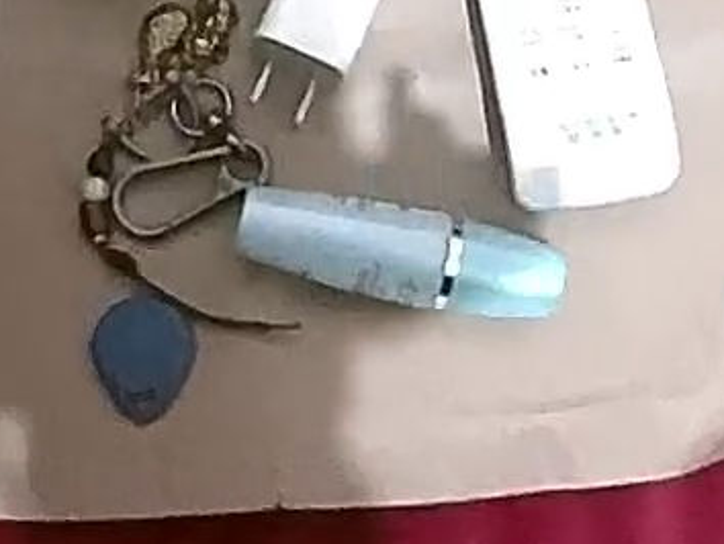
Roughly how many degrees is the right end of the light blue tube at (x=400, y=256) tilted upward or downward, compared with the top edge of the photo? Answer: Down by 11°.
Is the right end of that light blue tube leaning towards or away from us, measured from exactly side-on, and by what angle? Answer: Away by 5°.
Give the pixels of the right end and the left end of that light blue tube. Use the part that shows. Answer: (x=565, y=286) and (x=235, y=221)
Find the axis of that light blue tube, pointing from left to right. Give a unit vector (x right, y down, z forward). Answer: (0.98, 0.21, 0.06)
